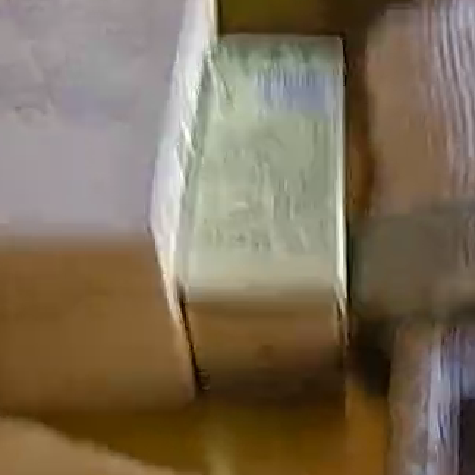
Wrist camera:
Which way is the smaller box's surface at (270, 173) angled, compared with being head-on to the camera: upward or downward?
up

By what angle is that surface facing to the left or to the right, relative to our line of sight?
0°

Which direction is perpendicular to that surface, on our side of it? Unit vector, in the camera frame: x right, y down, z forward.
[-0.04, -0.64, -0.77]

